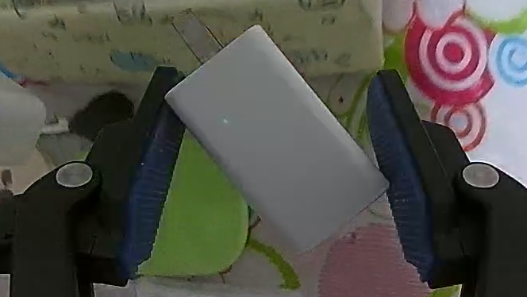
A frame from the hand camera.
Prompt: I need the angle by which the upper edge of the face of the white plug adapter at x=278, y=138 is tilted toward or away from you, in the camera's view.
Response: toward me by 2°

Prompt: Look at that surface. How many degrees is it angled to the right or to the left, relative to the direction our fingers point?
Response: to the left by 3°

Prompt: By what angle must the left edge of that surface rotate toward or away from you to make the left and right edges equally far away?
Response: turn it toward me by 2°

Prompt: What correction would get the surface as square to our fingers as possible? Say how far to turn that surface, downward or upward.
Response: turn it downward by 34°

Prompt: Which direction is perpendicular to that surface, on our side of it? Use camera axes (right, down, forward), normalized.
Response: [-0.07, 0.06, -1.00]

